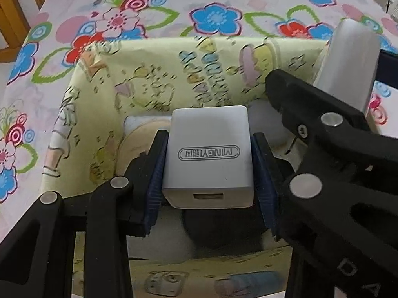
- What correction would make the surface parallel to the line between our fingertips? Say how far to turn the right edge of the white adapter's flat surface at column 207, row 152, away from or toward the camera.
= Turn it 6 degrees away from the camera.
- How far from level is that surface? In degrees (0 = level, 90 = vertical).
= 8 degrees.
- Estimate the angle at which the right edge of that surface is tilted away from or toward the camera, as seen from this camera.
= 6 degrees toward.
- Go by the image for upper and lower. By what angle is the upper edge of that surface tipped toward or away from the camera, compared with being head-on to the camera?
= 26 degrees away.
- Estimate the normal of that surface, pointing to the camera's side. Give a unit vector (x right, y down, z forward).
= x=-0.13, y=-0.45, z=-0.89
